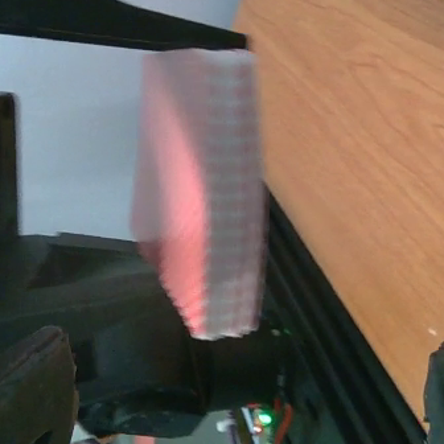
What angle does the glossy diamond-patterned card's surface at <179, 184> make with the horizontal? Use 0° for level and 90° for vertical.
8°.
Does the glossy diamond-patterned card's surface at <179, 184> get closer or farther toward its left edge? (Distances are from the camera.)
Farther.
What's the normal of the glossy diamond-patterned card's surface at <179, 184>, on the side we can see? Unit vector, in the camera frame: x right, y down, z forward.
x=-0.93, y=0.08, z=-0.35
